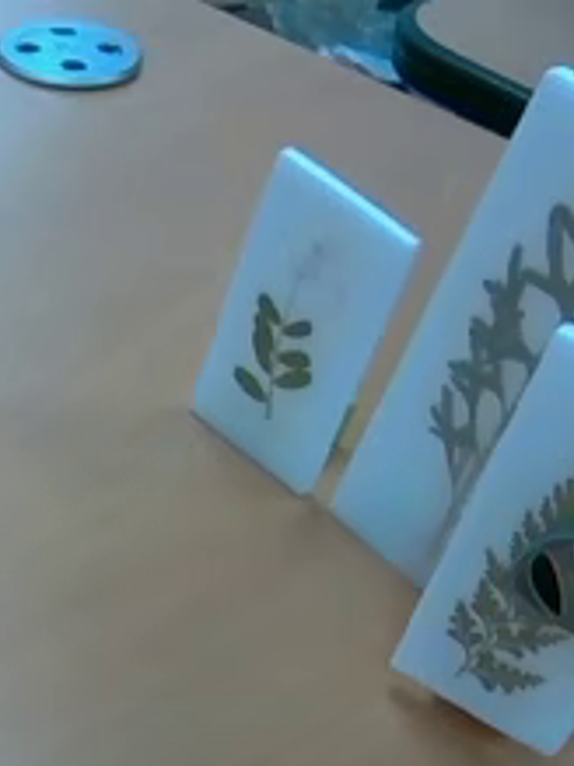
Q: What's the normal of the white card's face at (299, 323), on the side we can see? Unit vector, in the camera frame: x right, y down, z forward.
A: x=-0.64, y=0.11, z=-0.76
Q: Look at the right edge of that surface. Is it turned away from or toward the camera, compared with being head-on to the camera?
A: Toward the camera
